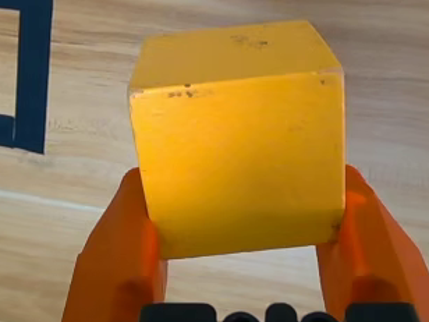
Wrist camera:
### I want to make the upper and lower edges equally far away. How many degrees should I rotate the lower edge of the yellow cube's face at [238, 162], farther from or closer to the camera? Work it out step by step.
Normal (right, down, forward): x=0.00, y=0.42, z=-0.91
Result: turn it 25° closer to the camera

